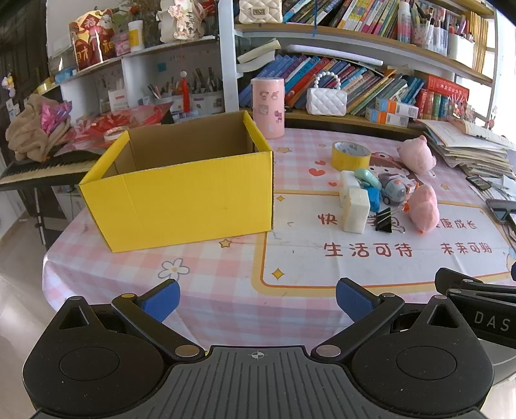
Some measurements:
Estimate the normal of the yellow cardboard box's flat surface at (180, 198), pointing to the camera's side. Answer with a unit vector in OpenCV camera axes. (0.20, 0.60, -0.78)
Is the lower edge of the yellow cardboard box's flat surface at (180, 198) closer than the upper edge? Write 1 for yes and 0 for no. 0
